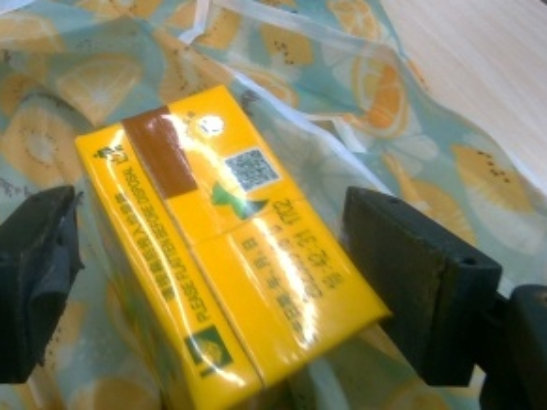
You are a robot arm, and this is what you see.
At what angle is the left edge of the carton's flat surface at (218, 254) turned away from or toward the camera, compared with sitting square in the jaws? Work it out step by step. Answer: Normal (right, down, forward): [0.20, -0.48, -0.85]
Line between the fingertips: [0.97, 0.00, 0.25]
Result: 1° away
